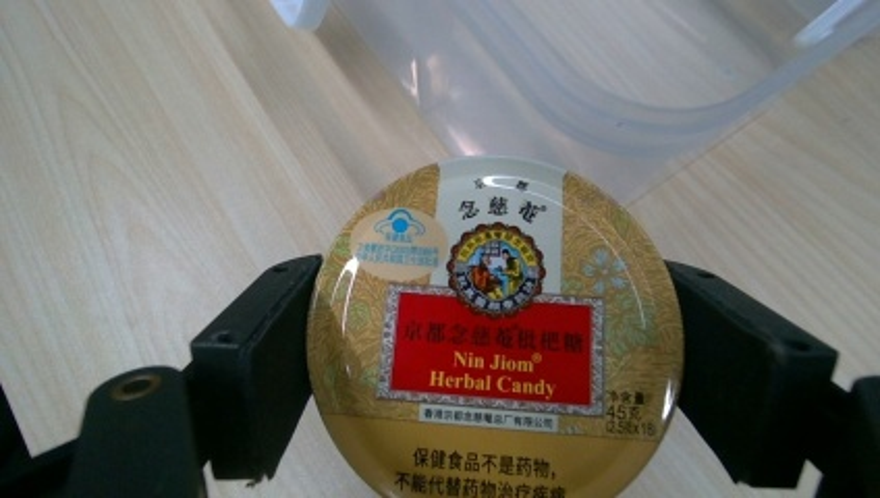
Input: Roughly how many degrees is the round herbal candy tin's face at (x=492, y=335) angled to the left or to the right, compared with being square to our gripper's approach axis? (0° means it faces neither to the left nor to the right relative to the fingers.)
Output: to the left by 4 degrees
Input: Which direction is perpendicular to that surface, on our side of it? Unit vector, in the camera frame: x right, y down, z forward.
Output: (-0.06, -0.20, -0.98)
